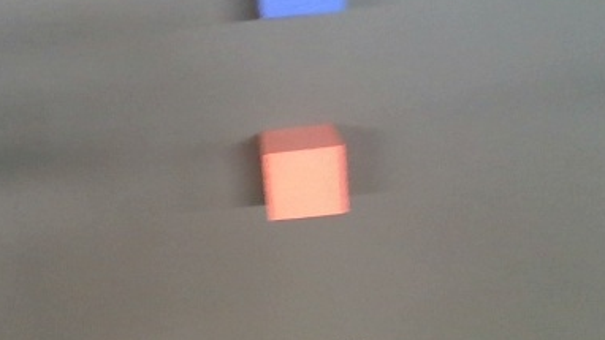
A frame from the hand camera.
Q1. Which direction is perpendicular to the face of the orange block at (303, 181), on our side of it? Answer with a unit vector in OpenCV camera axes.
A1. (0.13, 0.37, -0.92)

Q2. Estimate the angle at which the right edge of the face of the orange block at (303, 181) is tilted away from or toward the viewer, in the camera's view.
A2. 8° away

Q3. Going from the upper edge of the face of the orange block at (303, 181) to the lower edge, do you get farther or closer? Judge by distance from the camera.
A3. farther

